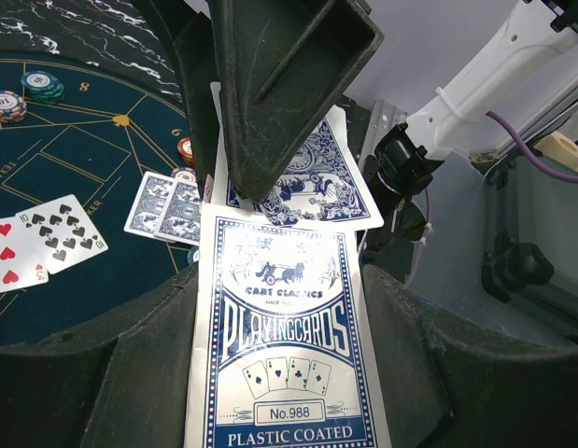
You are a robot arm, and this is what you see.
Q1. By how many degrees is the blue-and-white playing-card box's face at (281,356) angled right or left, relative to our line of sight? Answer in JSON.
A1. {"direction": "right", "degrees": 14}

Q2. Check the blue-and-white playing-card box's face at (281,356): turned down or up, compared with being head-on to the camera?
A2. up

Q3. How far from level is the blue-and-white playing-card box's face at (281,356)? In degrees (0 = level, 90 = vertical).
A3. 7°

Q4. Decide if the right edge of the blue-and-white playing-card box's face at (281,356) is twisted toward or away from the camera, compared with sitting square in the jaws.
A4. away

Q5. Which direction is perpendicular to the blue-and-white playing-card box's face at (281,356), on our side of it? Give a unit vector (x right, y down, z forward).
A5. (0.26, -0.48, -0.84)

